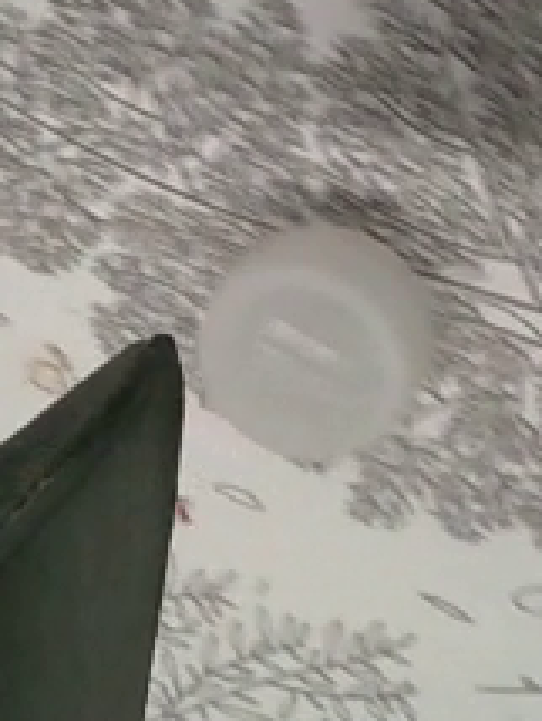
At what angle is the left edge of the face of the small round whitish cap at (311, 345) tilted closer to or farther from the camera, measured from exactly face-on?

19° farther

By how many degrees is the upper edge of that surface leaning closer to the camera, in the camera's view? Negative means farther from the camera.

28

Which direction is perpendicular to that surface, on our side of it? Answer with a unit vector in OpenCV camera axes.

x=-0.32, y=0.46, z=-0.83

